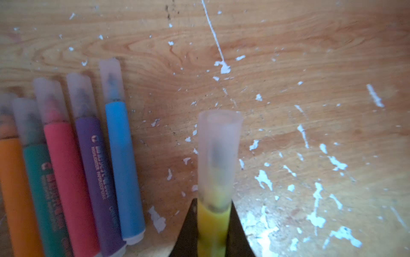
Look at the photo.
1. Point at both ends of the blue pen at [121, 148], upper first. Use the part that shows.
[108, 57] and [135, 243]
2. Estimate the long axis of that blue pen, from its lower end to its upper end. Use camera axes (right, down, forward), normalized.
[-0.23, -0.97, 0.10]
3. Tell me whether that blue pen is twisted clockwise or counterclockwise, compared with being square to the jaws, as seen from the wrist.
CCW
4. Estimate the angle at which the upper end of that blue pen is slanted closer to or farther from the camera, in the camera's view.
7° farther
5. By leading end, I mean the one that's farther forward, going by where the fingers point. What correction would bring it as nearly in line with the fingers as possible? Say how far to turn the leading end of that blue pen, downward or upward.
turn it 56° down
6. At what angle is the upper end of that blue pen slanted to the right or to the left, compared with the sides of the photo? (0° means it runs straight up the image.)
8° left
